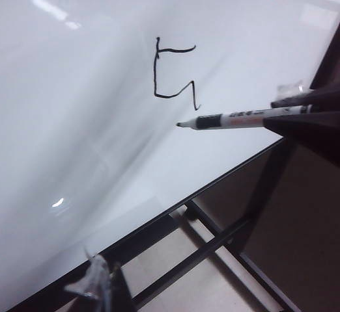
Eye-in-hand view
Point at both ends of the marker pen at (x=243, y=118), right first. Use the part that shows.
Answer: (x=321, y=107) and (x=177, y=127)
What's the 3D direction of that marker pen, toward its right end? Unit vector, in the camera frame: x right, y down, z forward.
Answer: x=0.75, y=-0.03, z=-0.66
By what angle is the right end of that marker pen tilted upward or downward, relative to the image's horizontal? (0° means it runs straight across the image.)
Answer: 8 degrees up.
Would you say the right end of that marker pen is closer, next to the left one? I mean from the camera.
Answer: Yes.
